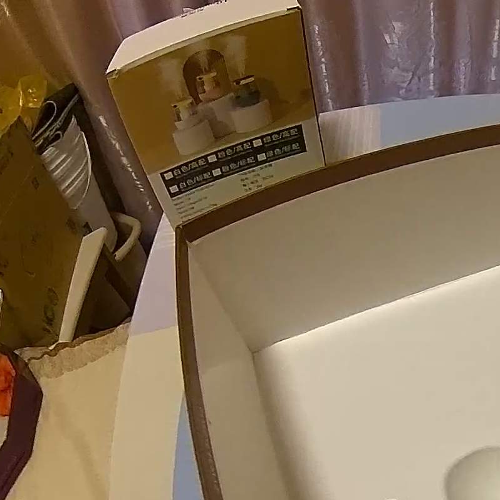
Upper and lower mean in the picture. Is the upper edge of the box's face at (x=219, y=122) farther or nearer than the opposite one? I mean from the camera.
nearer
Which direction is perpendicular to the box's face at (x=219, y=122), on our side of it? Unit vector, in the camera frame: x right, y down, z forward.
[0.09, 0.63, -0.77]
